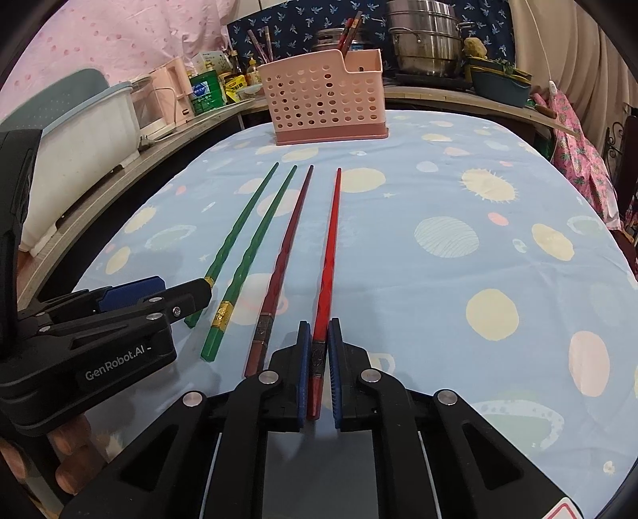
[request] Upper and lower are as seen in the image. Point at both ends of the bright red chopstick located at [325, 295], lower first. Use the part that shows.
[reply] [310, 420] and [339, 168]
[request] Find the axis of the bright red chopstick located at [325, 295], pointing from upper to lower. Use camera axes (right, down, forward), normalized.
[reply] x=-0.11, y=0.70, z=-0.70
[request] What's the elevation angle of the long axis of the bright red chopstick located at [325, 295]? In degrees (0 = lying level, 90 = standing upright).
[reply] 1 degree
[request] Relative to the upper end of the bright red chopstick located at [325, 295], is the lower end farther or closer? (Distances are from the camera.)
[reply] Closer
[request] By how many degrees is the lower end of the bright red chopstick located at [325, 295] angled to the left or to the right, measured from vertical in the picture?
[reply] To the left by 7 degrees
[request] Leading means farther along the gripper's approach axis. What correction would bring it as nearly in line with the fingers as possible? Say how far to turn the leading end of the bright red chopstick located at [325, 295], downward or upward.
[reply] Turn it downward by 32 degrees
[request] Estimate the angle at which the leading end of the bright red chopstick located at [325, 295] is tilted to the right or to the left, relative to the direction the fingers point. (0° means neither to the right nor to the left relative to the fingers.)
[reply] To the right by 7 degrees
